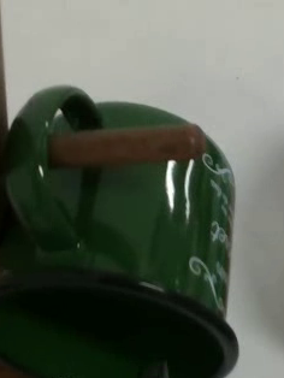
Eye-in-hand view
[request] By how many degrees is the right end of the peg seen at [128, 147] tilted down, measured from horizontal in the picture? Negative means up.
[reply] -5
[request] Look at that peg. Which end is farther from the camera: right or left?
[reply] The left end
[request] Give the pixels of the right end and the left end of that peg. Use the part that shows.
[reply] [205, 141] and [49, 154]
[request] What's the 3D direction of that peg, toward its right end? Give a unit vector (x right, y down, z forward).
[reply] [0.92, -0.07, -0.38]
